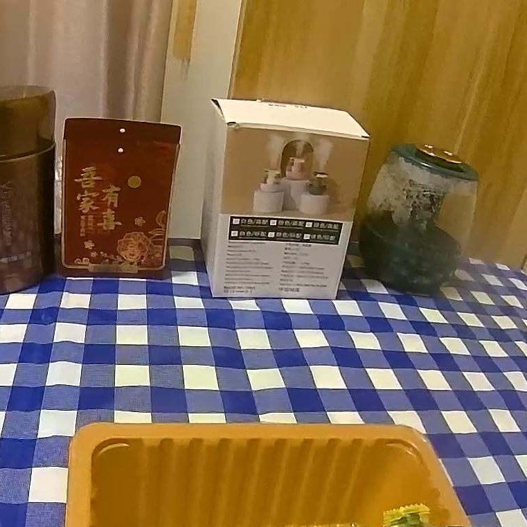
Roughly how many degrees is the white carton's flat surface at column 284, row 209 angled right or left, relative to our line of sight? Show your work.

Normal (right, down, forward): (0.18, 0.45, -0.87)
Result: Right by 13 degrees.

